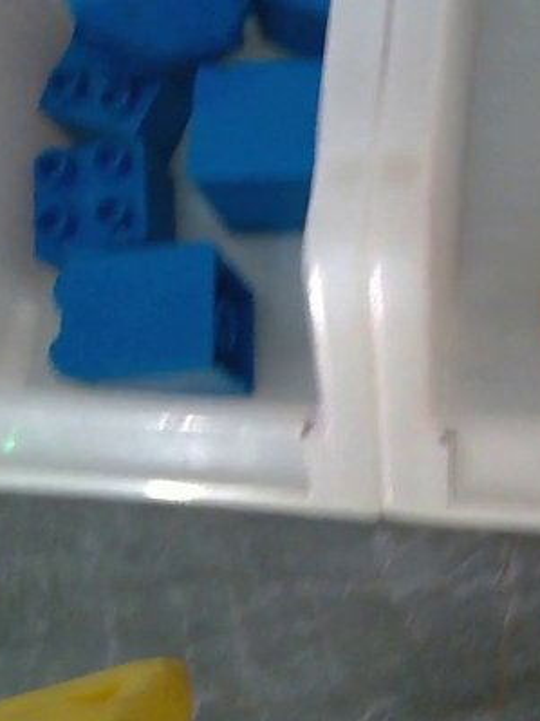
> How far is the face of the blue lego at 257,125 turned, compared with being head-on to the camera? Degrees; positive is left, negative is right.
20
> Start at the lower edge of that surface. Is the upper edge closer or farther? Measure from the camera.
farther
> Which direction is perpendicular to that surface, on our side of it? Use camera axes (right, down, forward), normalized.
[-0.30, -0.26, -0.92]
